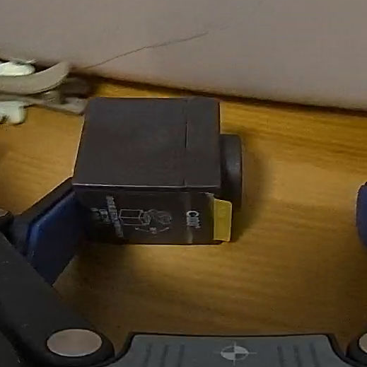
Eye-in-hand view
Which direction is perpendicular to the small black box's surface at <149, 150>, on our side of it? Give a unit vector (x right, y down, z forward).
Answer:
(-0.02, -0.61, -0.79)
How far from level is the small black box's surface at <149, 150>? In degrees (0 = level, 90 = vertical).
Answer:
3 degrees.
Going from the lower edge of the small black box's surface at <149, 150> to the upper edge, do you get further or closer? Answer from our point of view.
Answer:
Further.
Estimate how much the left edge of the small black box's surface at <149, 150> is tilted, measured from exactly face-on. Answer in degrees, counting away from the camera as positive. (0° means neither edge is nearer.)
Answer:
4
